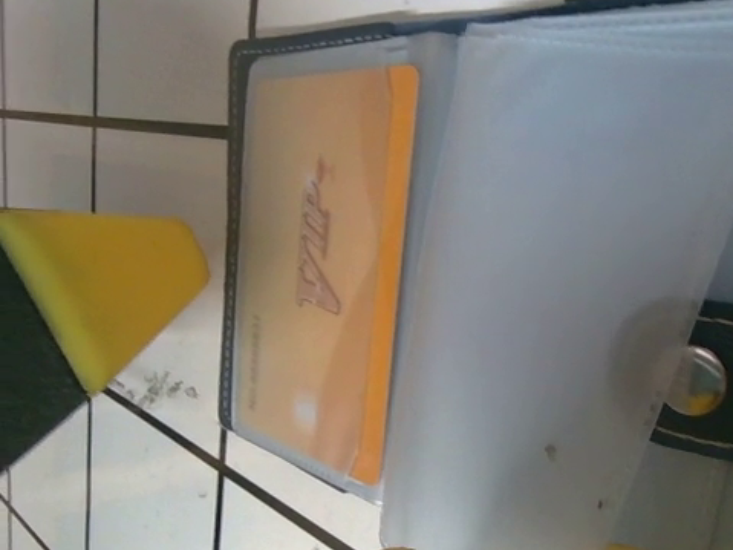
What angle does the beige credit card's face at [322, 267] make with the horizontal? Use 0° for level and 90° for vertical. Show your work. Normal (right, down, forward): (-0.75, -0.02, -0.66)
Up: (-0.74, -0.01, -0.67)
Result: 1 degree
